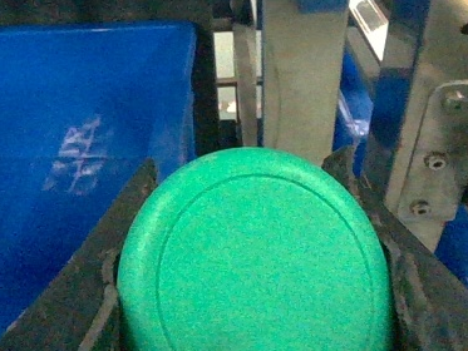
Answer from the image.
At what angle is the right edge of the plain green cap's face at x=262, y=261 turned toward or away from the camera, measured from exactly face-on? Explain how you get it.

Normal (right, down, forward): x=0.12, y=-0.16, z=-0.98
Result: Away by 10°

